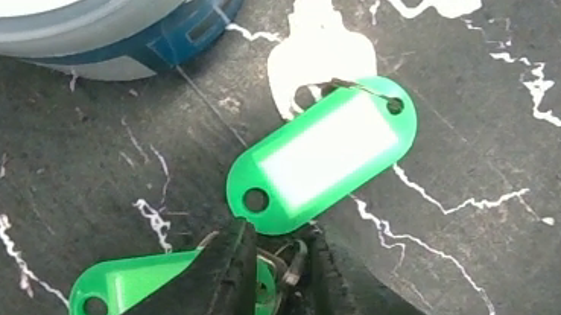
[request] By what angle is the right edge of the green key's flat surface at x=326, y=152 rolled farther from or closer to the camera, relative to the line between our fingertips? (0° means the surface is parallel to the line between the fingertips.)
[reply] farther from the camera by 3 degrees
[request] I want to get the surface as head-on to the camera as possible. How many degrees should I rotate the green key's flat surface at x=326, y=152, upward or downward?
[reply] turn it upward by 6 degrees
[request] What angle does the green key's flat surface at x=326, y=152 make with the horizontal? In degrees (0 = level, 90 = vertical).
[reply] 5 degrees
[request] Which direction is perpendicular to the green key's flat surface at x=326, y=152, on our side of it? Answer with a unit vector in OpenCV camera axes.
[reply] x=0.04, y=0.12, z=-0.99
